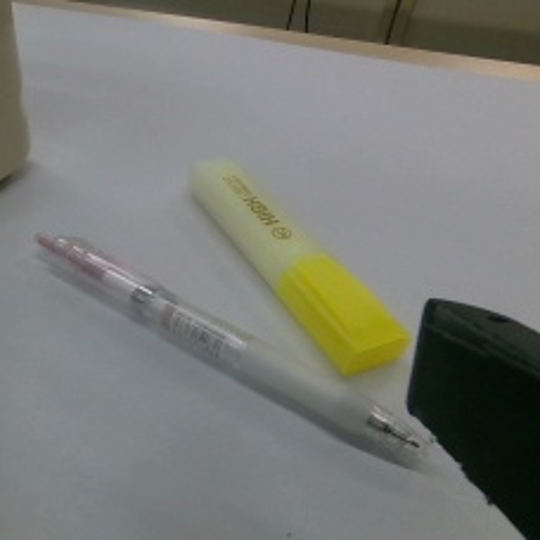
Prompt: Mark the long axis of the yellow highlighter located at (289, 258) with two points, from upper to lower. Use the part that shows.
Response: (199, 160) and (387, 365)

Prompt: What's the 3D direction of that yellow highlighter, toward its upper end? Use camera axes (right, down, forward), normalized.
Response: (-0.51, -0.61, 0.61)

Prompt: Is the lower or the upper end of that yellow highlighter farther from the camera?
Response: upper

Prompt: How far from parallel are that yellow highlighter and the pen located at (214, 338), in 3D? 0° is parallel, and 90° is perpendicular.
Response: 31 degrees

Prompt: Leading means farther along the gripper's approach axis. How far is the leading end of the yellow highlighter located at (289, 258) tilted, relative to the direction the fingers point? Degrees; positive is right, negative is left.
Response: -20

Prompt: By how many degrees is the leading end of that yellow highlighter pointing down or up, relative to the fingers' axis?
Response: 24 degrees up

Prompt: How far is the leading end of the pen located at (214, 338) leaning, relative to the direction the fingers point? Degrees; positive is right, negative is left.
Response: -52

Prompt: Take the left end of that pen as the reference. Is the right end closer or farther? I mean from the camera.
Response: closer

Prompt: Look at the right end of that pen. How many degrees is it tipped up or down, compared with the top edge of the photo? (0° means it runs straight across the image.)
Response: 31 degrees down

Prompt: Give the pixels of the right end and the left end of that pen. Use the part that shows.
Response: (421, 461) and (37, 233)

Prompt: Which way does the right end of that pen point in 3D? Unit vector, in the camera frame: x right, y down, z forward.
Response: (0.86, 0.44, -0.26)

